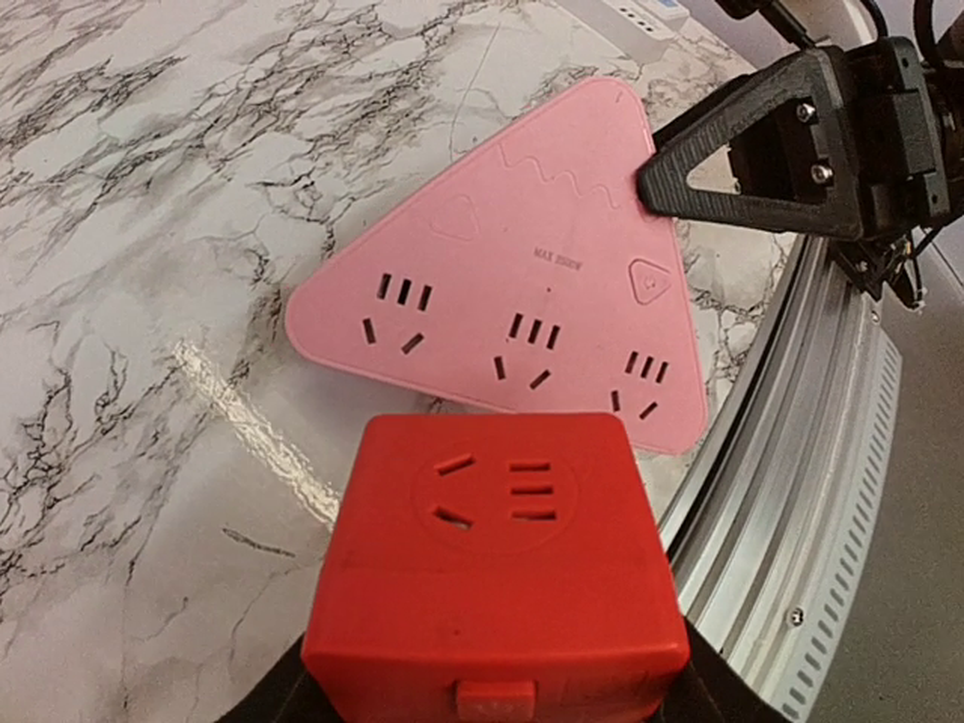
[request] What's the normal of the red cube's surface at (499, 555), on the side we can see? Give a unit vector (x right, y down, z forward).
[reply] (-0.01, -0.86, -0.50)
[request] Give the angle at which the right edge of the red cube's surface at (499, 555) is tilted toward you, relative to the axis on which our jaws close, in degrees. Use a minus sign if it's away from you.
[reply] -1
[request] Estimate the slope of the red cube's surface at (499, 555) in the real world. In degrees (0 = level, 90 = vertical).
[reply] 39 degrees
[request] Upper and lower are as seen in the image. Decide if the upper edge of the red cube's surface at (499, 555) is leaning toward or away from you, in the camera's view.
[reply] away
